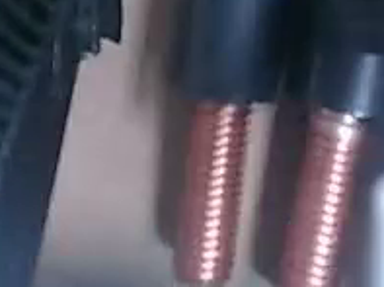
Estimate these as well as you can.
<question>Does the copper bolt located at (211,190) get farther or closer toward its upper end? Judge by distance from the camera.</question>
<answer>closer</answer>
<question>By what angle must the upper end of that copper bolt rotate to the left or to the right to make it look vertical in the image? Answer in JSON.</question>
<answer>{"turn": "left", "degrees": 7}</answer>
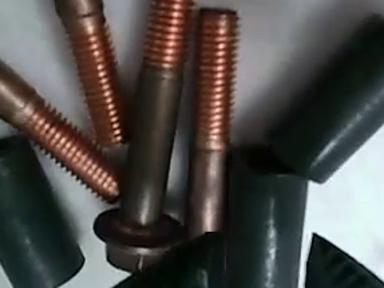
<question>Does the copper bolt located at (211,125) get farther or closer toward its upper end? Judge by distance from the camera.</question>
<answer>closer</answer>
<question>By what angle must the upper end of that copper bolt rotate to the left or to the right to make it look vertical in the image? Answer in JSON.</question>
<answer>{"turn": "left", "degrees": 4}</answer>
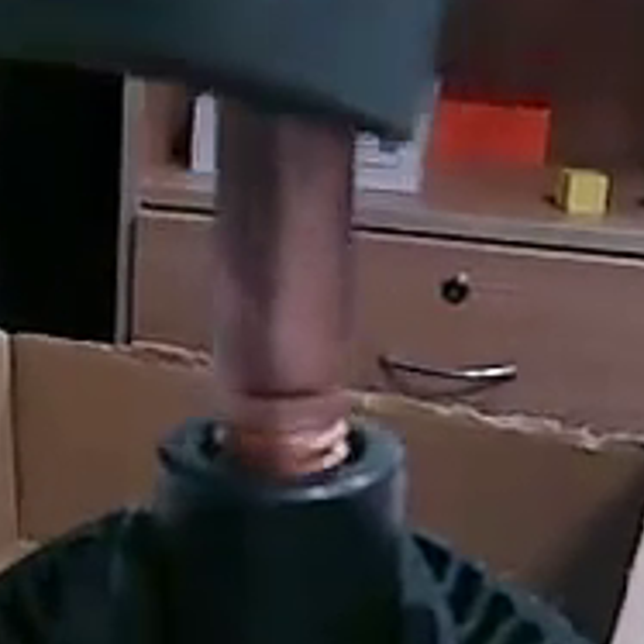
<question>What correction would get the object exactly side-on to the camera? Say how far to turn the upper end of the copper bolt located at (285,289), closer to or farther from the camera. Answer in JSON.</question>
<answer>{"turn": "farther", "degrees": 6}</answer>
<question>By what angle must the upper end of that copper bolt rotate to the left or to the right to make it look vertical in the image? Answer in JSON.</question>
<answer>{"turn": "left", "degrees": 2}</answer>
